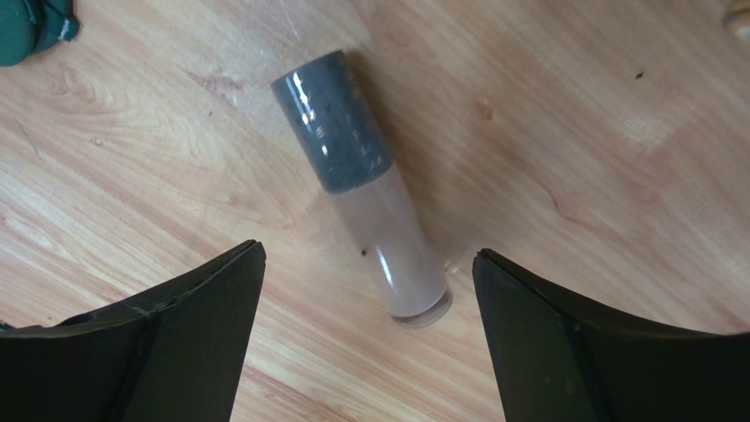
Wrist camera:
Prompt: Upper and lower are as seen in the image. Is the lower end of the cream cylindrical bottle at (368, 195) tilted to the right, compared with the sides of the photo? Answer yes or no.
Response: yes

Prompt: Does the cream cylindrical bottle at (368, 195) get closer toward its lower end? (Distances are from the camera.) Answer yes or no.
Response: no

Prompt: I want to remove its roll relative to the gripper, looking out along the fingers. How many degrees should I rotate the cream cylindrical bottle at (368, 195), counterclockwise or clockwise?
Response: turn it CW by 27°

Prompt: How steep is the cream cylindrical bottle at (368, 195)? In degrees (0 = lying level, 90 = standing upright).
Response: 0°

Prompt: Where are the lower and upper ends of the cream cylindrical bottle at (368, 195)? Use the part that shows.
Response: (430, 323) and (304, 65)

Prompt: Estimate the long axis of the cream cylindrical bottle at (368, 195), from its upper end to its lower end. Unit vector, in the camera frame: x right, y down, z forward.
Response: [0.41, 0.84, 0.35]

